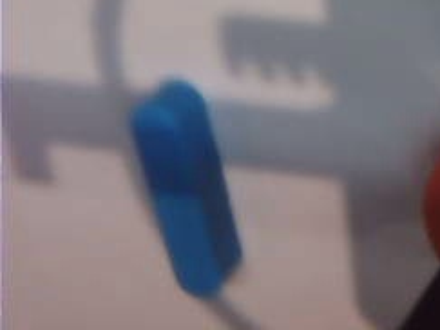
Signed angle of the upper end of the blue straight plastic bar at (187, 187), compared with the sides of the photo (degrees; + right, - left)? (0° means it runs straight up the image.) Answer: -15
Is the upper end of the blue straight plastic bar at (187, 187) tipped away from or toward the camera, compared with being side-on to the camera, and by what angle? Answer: 36 degrees toward the camera
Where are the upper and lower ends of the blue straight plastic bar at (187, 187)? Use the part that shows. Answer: (159, 85) and (217, 293)
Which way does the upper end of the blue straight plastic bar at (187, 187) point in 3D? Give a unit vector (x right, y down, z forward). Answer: [-0.23, -0.78, -0.58]
